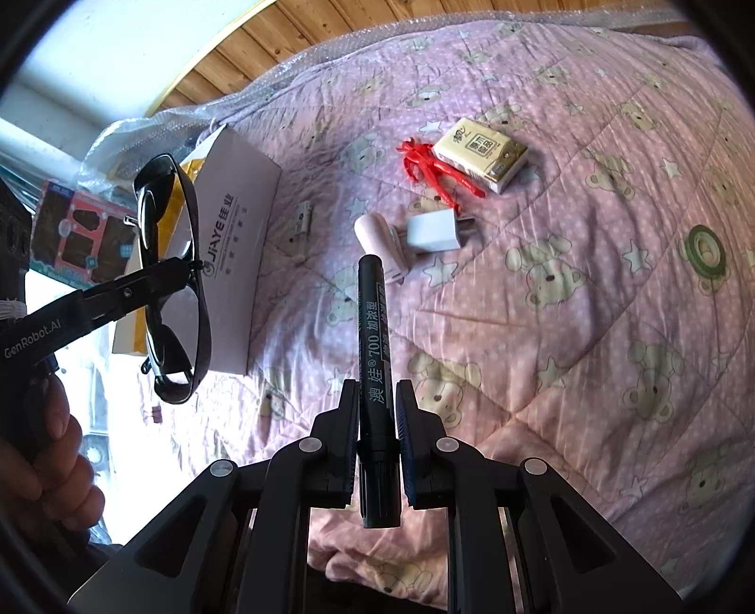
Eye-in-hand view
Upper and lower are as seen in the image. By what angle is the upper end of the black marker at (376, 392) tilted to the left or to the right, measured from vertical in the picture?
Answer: 2° left
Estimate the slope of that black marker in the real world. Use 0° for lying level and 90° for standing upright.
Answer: 17°
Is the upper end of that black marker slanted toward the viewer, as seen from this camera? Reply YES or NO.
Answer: NO
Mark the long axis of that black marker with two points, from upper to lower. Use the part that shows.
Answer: (370, 254) and (382, 528)
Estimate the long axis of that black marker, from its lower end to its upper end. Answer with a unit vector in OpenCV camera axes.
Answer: x=-0.04, y=-0.79, z=0.61
